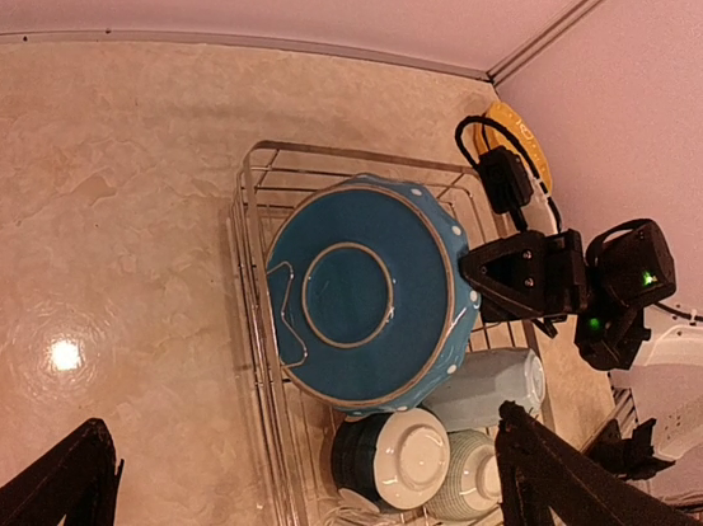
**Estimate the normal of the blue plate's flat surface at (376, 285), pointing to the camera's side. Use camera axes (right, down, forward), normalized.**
(-0.52, -0.04, -0.85)

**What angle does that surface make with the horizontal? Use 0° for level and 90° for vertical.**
67°

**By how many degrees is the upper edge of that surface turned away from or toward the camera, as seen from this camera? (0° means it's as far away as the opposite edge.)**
0°

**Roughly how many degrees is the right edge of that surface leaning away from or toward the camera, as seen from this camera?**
28° toward the camera

